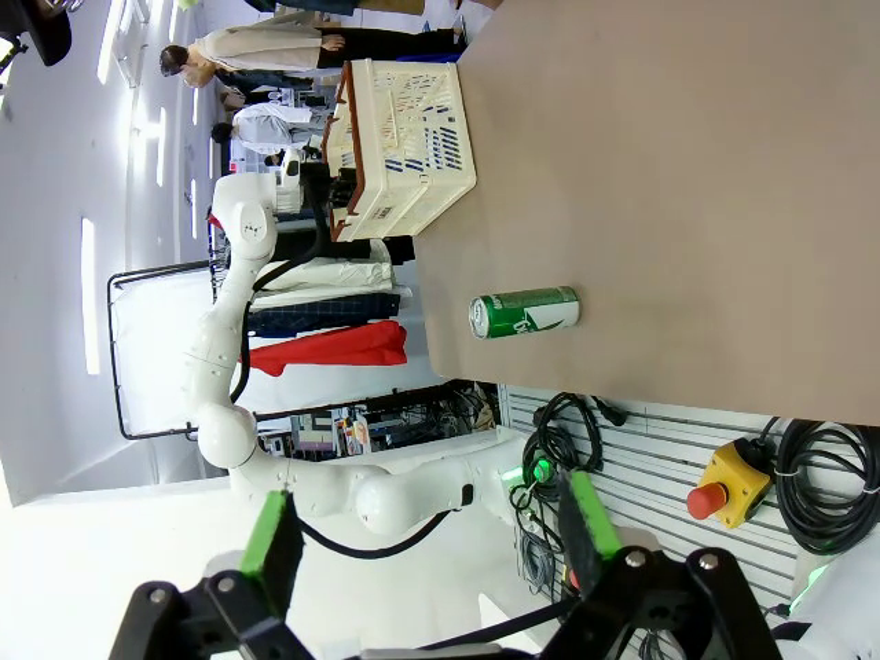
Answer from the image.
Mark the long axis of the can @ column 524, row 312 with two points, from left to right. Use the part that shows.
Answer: column 469, row 317 and column 580, row 307
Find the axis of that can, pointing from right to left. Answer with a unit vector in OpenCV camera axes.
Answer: [-0.95, 0.10, -0.28]
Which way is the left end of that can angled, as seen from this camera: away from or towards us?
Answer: Towards.
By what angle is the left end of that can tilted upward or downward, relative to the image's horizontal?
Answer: 5 degrees down.
